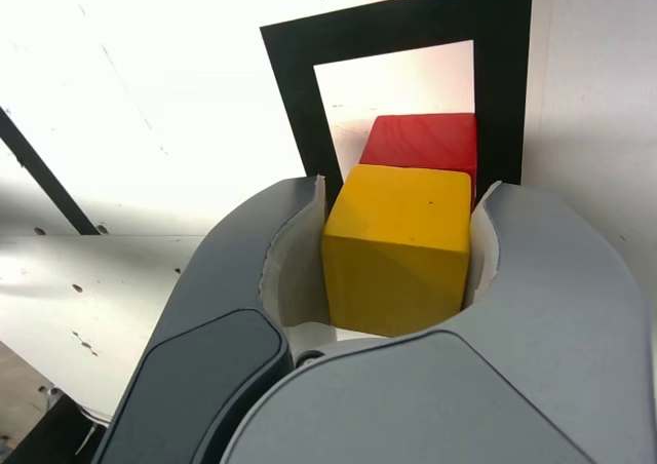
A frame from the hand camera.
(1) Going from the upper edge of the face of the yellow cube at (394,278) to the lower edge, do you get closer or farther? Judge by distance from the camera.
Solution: Farther
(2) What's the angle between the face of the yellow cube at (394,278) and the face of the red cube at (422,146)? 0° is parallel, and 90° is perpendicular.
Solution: 81°
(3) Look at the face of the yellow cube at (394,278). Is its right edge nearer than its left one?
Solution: Yes
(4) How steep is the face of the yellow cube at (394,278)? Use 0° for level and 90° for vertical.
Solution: 10°
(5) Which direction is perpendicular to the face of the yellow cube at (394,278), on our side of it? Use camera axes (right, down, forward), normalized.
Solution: x=-0.30, y=0.52, z=-0.80
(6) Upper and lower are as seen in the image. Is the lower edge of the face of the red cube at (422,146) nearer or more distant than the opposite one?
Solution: Nearer
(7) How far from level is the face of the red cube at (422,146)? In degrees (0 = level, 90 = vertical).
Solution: 89°
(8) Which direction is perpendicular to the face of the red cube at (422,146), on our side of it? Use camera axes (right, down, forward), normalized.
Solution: x=-0.14, y=-0.76, z=-0.64
